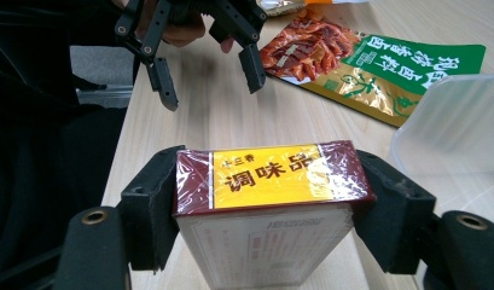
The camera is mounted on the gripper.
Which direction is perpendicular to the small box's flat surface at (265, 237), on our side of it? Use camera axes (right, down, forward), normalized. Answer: (0.11, 0.77, -0.63)
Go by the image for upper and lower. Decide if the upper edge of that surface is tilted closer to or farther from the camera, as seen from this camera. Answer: closer
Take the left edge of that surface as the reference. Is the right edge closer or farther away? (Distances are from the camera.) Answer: farther away
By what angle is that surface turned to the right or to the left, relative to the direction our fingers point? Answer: 6 degrees right
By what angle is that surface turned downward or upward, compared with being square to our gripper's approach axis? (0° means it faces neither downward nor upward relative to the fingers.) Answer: 33 degrees down
